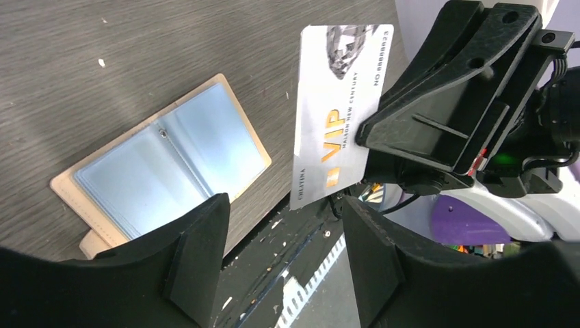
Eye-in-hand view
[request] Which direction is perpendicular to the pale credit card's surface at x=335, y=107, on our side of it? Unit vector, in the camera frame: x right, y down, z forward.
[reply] x=0.59, y=0.44, z=-0.68
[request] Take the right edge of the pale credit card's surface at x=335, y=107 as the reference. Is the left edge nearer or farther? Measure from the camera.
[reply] nearer
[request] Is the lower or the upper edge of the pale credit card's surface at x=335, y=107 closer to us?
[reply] upper
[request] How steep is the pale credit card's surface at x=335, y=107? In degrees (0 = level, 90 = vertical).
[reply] 25 degrees
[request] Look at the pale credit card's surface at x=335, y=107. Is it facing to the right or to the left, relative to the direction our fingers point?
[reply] right
